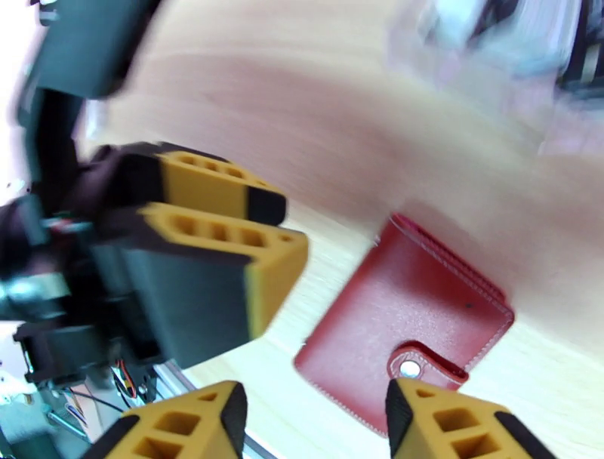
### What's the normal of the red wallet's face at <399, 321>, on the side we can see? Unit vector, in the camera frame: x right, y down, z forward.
[-0.54, 0.06, -0.84]

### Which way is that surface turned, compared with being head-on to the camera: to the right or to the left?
left

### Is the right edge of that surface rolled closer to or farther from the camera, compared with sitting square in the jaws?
closer

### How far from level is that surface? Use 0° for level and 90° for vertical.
0°

